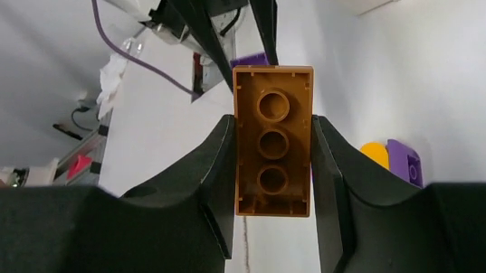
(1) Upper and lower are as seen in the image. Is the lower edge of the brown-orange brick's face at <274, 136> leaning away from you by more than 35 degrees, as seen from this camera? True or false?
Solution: False.
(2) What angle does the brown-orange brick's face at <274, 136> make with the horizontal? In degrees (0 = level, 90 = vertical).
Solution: 57 degrees.
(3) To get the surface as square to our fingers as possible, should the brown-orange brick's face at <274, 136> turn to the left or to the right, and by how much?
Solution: Turn it 3 degrees right.
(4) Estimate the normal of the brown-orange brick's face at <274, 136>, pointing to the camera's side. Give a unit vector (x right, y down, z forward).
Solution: x=-0.14, y=0.40, z=-0.90
